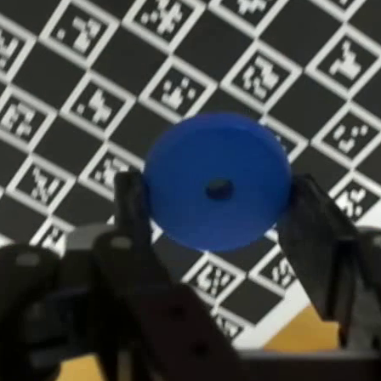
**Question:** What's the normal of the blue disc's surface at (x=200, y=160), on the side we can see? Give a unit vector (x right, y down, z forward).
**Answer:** x=0.10, y=0.41, z=-0.91

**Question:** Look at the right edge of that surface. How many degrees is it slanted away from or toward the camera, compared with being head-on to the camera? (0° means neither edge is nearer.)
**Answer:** Away by 7°

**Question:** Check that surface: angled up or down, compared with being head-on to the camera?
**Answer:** Down

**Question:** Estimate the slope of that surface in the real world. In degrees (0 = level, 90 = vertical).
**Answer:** 9°

